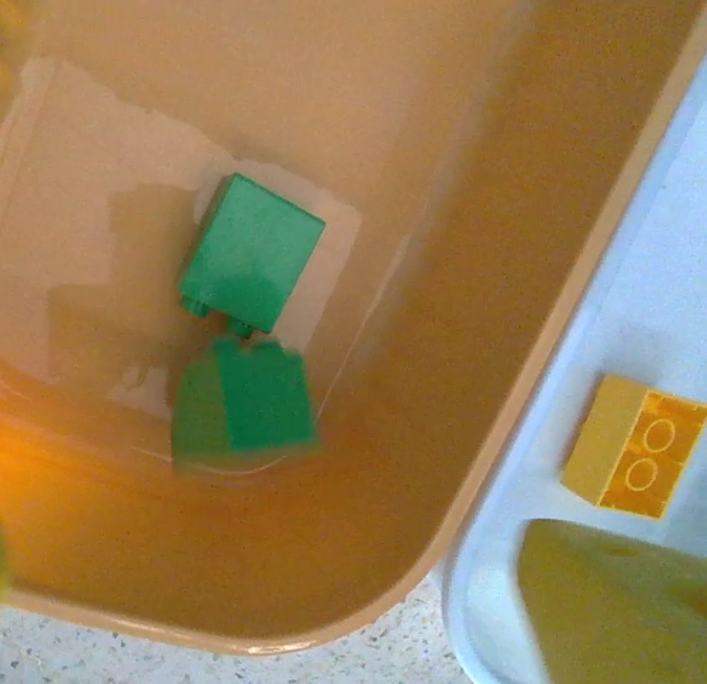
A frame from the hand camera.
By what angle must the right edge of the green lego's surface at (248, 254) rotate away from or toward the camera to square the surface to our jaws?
turn it toward the camera by 13 degrees
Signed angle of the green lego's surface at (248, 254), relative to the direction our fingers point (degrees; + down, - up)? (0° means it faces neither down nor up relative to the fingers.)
-12
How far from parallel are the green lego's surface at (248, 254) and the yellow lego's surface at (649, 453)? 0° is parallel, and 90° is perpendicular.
7 degrees
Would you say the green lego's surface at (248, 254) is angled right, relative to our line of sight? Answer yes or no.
yes
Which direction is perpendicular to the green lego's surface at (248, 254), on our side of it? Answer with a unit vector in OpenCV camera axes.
(0.38, 0.25, -0.89)
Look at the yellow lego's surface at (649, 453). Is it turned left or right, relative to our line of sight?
right
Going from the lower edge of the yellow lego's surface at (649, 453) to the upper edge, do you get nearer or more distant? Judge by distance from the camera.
nearer
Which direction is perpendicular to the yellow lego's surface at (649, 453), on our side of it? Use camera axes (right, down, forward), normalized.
(0.27, 0.21, -0.94)
